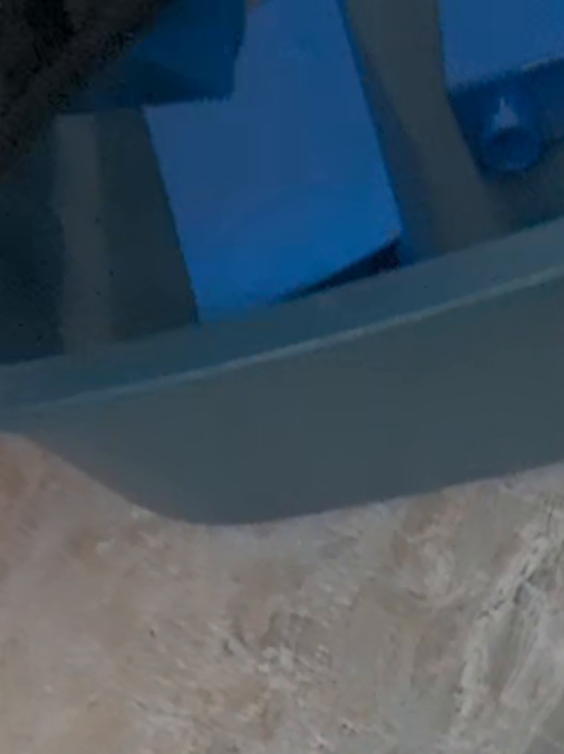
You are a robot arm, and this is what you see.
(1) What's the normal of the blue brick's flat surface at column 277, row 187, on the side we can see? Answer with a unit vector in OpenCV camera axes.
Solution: (-0.43, -0.44, -0.79)
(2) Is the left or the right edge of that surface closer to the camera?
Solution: The right edge
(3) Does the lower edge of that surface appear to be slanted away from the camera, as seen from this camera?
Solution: No
